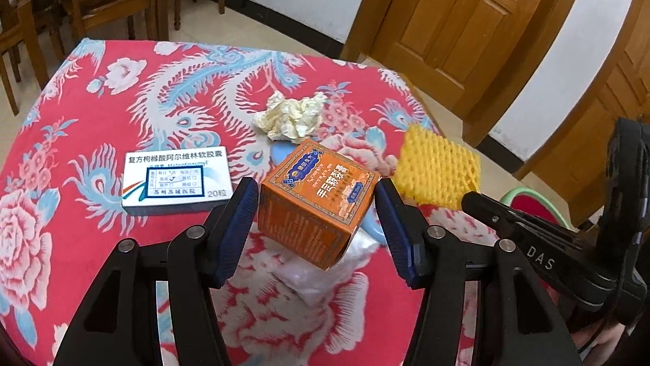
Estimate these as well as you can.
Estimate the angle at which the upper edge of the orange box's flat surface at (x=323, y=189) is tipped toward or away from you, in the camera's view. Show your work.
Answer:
Normal (right, down, forward): [0.18, -0.63, -0.76]
Result: Away by 38°
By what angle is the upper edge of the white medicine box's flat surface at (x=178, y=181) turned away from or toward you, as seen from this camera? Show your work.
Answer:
Normal (right, down, forward): [0.30, -0.50, -0.82]
Result: Away by 30°
